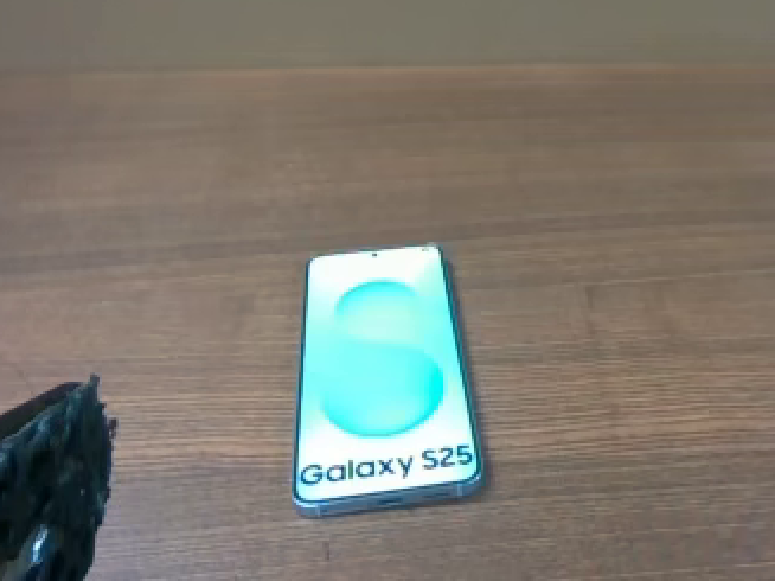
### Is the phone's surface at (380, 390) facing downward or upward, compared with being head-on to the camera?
up

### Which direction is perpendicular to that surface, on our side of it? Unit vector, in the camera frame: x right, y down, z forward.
[-0.09, -0.76, -0.64]

